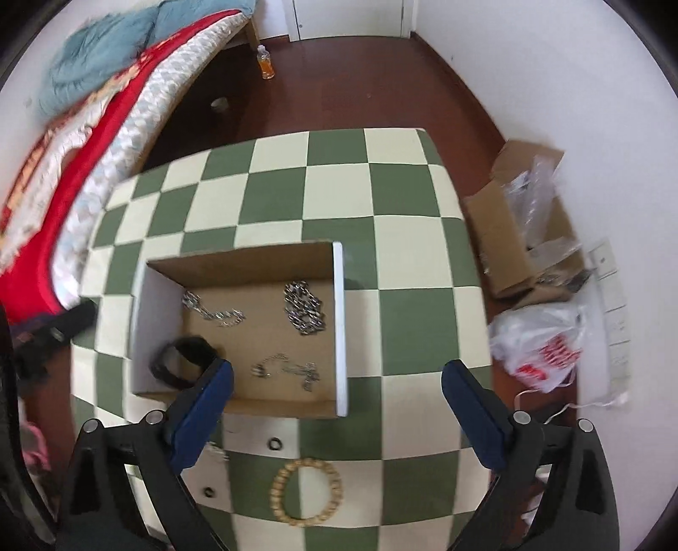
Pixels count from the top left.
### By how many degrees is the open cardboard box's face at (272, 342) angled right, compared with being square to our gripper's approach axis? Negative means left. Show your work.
Normal (right, down, forward): [-0.05, -0.32, -0.95]
Fingers: [-0.01, -0.21, 0.98]
Result: -4

